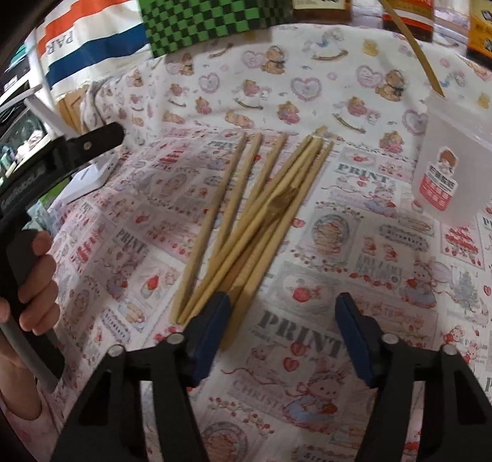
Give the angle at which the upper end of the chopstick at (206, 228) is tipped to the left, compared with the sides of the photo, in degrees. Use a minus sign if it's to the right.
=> -21
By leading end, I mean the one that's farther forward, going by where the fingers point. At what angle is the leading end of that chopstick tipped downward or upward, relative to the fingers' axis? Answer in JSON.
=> {"direction": "up", "degrees": 40}
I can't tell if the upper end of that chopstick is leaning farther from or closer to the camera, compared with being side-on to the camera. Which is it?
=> farther
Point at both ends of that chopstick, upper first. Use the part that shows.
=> (247, 135) and (175, 324)
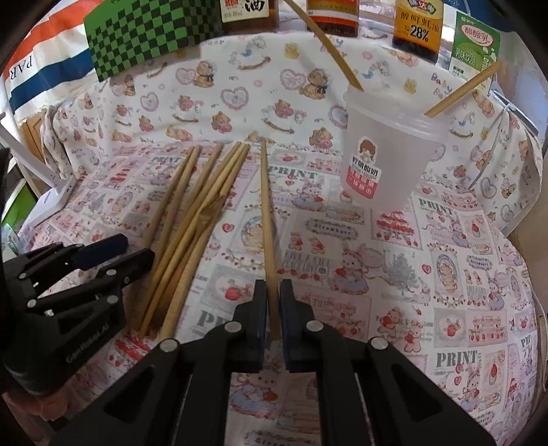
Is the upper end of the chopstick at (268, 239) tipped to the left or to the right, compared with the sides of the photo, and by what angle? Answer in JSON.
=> {"direction": "left", "degrees": 4}
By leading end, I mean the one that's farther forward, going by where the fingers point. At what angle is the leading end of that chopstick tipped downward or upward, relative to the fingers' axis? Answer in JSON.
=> {"direction": "up", "degrees": 34}
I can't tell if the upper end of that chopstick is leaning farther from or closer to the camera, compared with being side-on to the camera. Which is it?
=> farther
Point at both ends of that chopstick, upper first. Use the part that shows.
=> (261, 139) and (276, 340)
